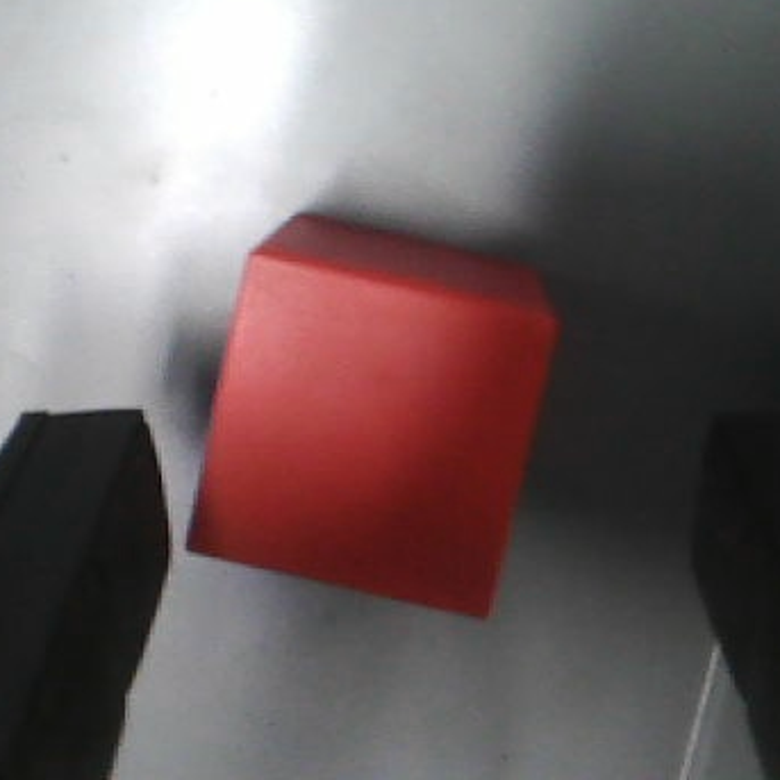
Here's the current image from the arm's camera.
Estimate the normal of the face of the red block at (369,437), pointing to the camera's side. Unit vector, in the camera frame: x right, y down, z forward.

x=-0.04, y=0.16, z=-0.99

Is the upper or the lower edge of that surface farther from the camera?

the lower edge

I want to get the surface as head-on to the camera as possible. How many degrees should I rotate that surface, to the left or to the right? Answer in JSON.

{"turn": "right", "degrees": 4}

